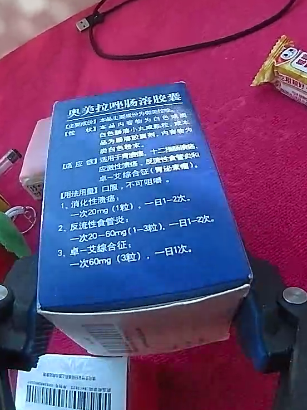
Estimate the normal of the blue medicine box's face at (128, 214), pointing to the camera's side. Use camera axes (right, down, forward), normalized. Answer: x=-0.06, y=-0.56, z=-0.83
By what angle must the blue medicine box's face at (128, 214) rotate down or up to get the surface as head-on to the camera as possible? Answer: turn it down by 32 degrees
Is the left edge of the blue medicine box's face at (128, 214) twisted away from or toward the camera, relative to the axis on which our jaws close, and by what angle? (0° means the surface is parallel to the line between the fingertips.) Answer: away by 5 degrees
